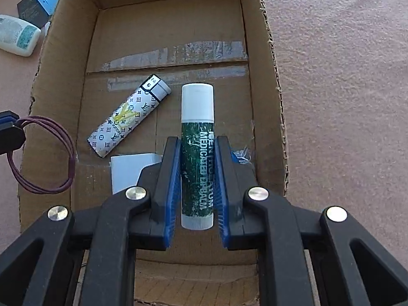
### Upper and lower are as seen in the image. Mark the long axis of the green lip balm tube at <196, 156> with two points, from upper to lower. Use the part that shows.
<196, 82> and <197, 230>

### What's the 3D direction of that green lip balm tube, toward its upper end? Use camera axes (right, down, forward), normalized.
(-0.01, -1.00, -0.05)

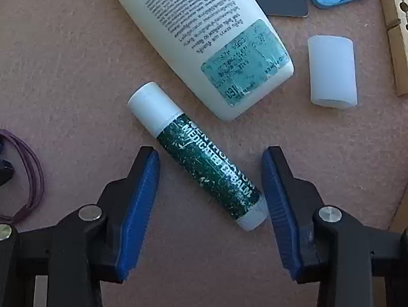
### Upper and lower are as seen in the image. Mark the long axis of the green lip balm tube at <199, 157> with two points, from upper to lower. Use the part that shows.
<137, 89> and <263, 222>

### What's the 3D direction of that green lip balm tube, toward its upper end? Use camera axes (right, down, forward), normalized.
(-0.69, -0.73, 0.00)

